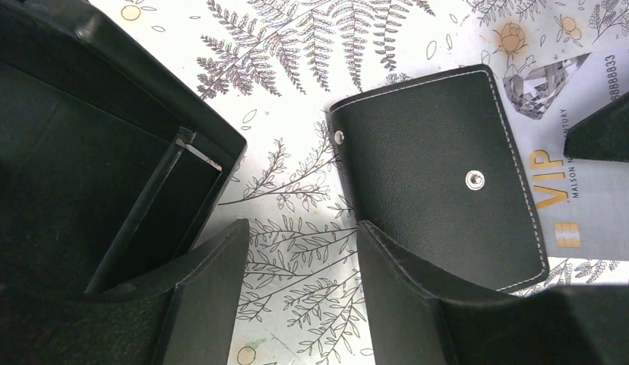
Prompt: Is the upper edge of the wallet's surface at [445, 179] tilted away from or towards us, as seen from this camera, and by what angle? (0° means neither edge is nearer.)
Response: 8 degrees away.

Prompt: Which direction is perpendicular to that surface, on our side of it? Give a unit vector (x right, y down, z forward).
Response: (0.02, -0.12, -0.99)

